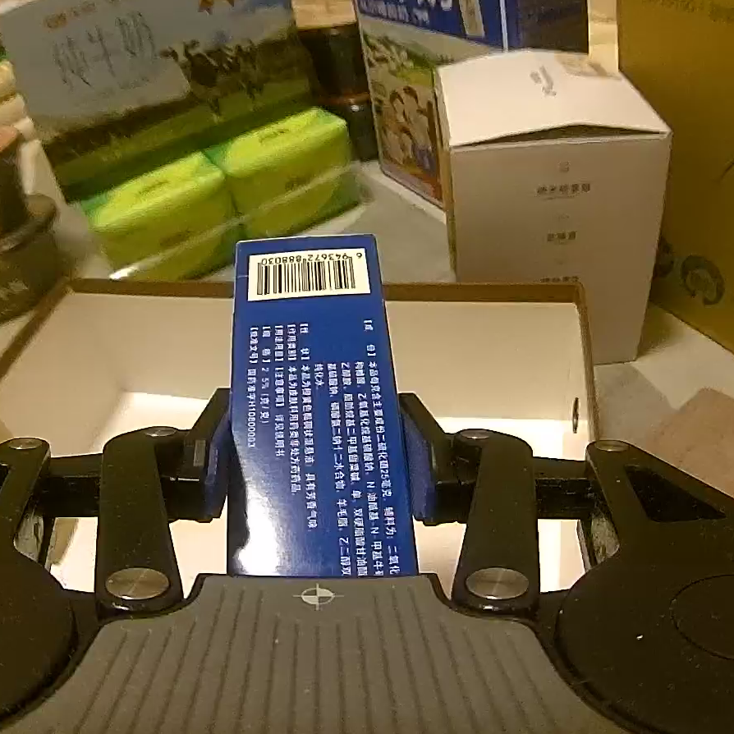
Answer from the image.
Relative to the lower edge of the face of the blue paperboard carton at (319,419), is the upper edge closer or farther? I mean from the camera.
Farther
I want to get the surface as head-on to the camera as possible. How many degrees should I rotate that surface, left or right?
Turn it 5 degrees right
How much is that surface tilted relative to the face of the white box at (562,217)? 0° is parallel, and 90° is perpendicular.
79 degrees
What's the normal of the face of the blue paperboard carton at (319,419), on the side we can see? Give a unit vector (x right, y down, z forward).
[-0.01, -0.55, -0.83]
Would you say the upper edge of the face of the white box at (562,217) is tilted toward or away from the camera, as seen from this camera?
Toward
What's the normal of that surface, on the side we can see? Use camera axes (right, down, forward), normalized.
[-0.05, 0.72, -0.70]
